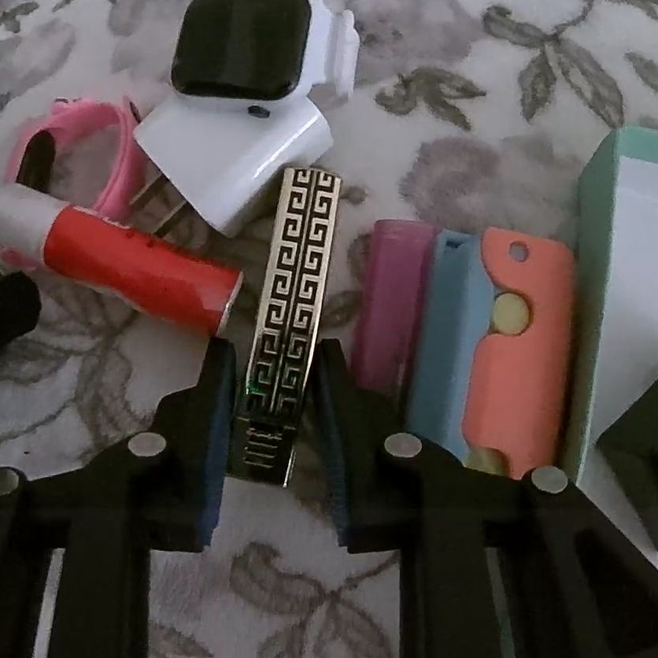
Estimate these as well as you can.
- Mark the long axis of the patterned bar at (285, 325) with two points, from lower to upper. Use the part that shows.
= (256, 481) and (312, 167)
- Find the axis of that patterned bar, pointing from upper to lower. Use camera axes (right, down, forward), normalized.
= (-0.17, 0.98, 0.05)
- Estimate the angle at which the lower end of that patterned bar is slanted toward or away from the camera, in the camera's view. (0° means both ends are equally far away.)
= 3° away
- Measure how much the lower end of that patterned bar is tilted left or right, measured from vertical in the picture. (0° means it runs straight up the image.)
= 10° left
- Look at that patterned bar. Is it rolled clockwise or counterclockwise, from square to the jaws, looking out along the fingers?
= Clockwise
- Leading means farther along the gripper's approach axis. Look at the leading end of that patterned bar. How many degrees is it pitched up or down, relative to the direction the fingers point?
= 67° up
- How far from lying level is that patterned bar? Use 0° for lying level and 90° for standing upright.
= 9°
